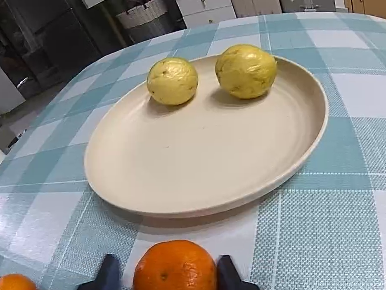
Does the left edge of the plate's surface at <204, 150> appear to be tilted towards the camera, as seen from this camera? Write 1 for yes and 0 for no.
0
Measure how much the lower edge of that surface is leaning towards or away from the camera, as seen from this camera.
47 degrees towards.
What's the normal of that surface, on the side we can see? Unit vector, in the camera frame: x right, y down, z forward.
[-0.31, -0.72, -0.62]
